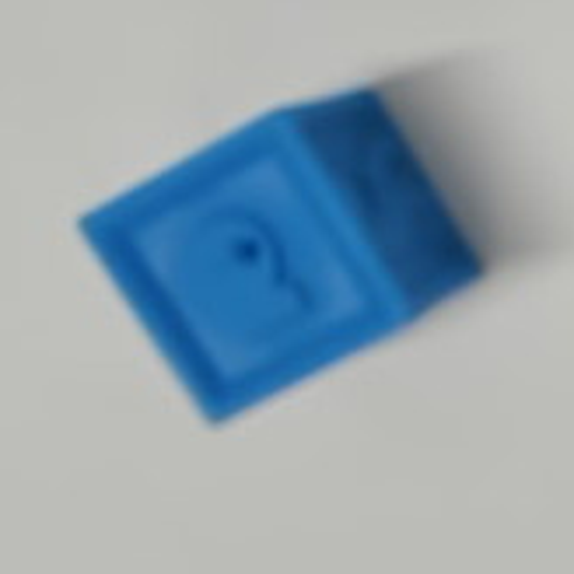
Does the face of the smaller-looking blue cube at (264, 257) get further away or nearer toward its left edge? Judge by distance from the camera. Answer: further away
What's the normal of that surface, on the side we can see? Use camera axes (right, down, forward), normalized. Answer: x=-0.45, y=0.19, z=-0.87
